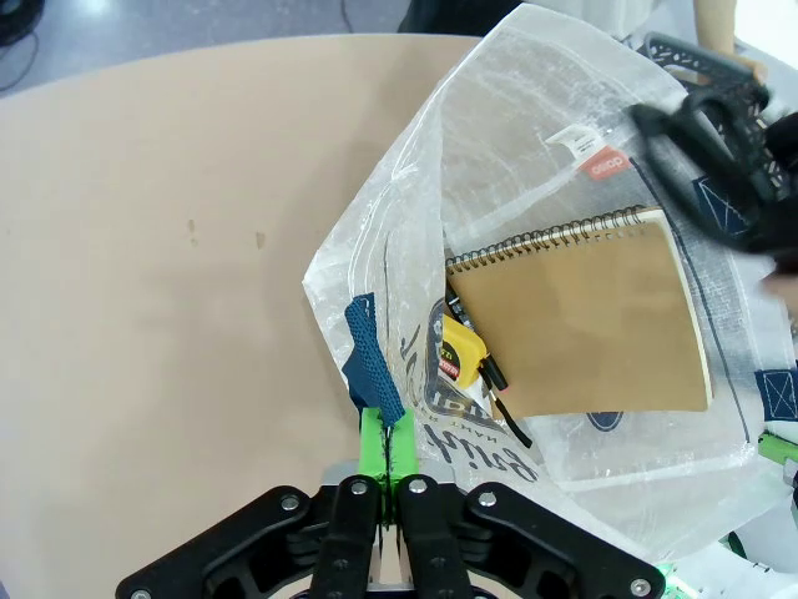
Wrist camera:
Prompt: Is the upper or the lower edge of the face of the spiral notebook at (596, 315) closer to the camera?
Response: Upper

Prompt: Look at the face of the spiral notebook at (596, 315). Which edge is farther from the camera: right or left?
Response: Left

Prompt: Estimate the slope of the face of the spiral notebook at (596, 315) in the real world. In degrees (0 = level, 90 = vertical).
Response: 66°

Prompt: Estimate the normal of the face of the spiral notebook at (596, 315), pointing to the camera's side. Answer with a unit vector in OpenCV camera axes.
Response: x=-0.66, y=0.47, z=-0.59

